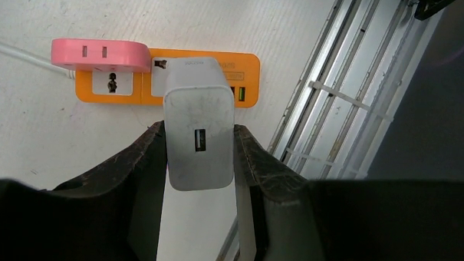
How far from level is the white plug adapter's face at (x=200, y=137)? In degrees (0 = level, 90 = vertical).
11°.
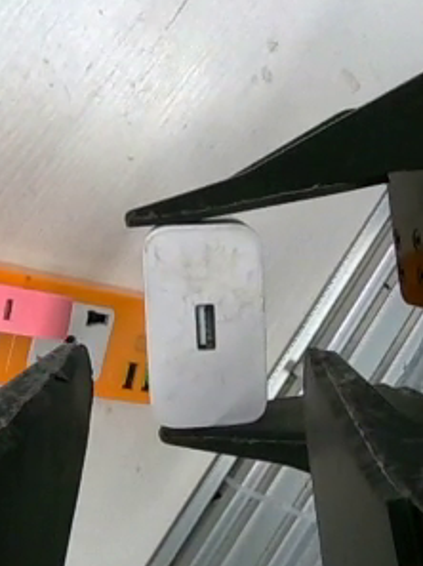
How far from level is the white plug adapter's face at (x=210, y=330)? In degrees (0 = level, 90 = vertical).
24°.
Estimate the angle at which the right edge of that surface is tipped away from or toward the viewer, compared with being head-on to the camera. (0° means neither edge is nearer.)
Away by 2°.
